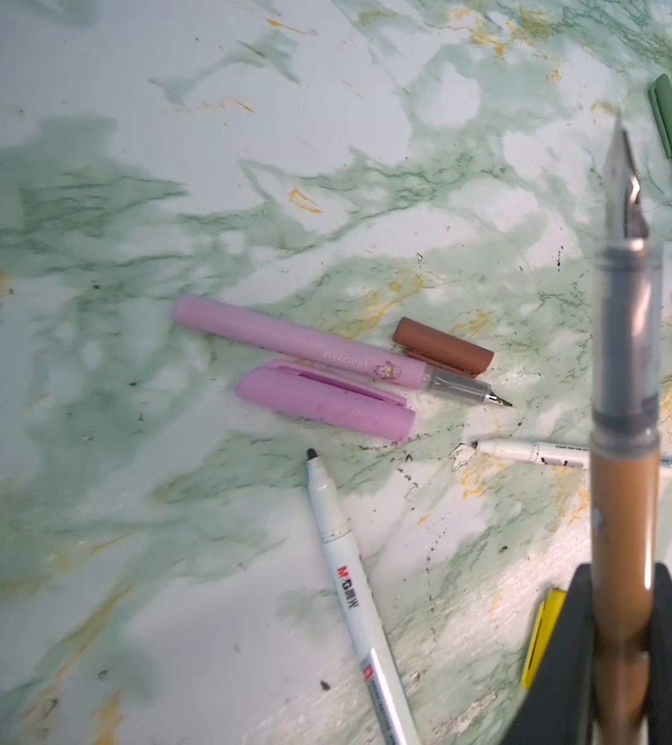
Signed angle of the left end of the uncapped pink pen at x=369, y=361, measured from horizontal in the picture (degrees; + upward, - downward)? 15
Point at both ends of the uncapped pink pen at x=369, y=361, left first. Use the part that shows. x=174, y=308 and x=507, y=398
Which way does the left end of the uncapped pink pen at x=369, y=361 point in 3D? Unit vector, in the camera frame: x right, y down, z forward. x=-0.96, y=-0.28, z=0.01
